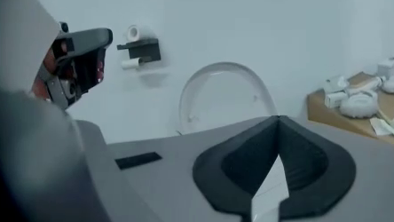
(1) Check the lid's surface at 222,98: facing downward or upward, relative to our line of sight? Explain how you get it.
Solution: Normal (right, down, forward): (-0.03, 0.25, -0.97)
Result: down
